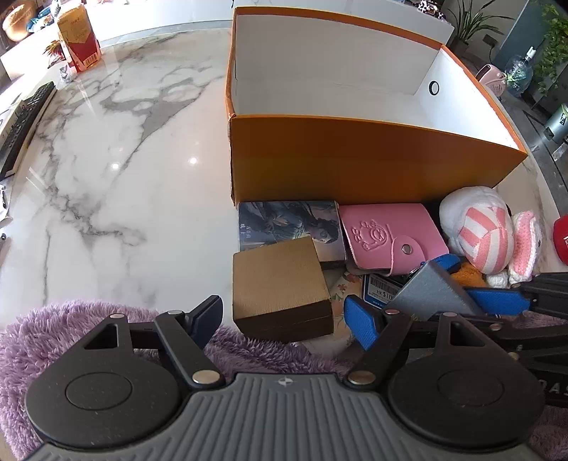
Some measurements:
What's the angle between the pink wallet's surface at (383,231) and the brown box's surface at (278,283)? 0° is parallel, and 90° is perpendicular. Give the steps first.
Normal (right, down, forward): [0.10, -0.58, -0.81]
Other normal: [-0.18, -0.73, -0.66]
Result: 20°
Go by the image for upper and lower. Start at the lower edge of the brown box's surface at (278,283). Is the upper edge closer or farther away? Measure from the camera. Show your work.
Normal (right, down, forward): [-0.18, -0.73, -0.66]
Result: Farther away
